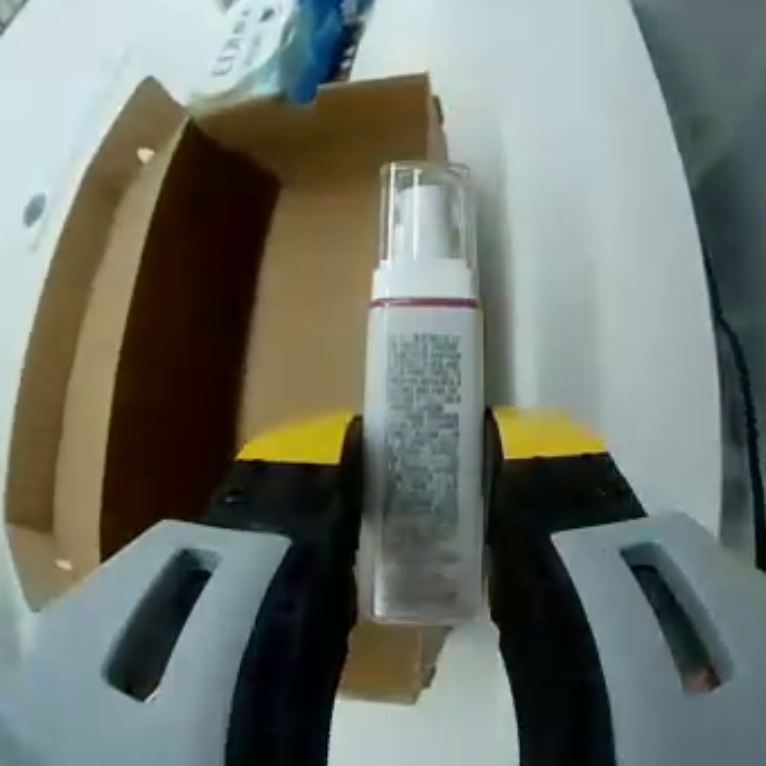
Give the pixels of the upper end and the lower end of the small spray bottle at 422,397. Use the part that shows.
425,164 and 416,624
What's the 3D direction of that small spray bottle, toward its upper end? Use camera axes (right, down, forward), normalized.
x=0.04, y=-0.99, z=0.13
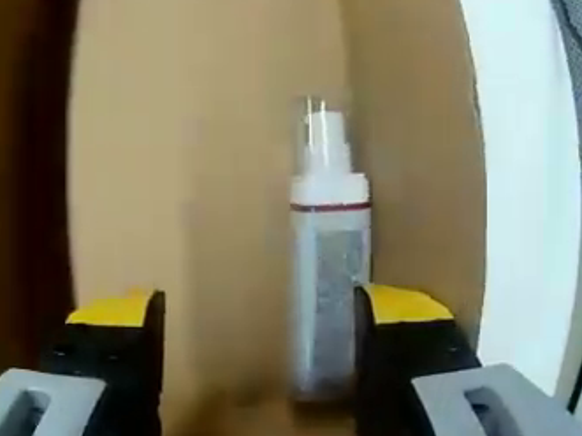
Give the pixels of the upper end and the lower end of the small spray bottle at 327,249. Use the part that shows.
326,96 and 319,400
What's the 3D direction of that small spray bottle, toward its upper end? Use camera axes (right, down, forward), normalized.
x=0.01, y=-1.00, z=-0.02
